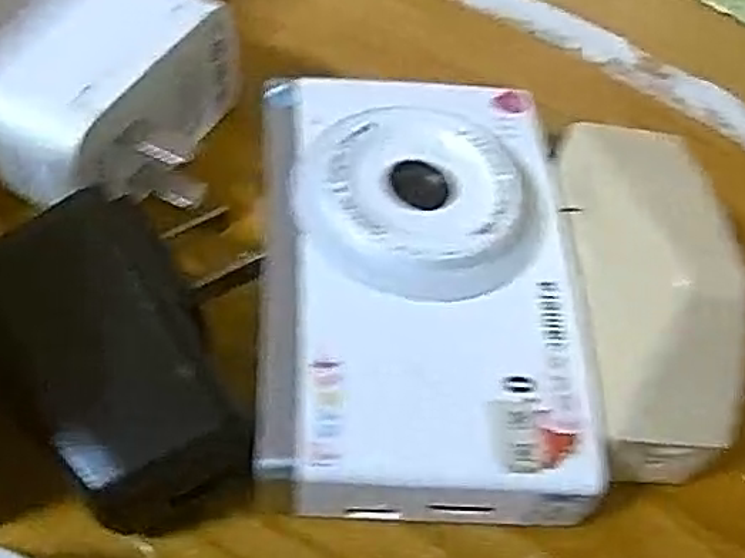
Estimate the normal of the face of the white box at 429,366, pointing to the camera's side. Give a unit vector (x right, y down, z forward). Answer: x=0.07, y=-0.57, z=-0.82
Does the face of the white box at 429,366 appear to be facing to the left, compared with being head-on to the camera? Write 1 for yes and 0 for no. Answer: 0
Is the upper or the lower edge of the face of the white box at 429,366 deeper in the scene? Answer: Upper
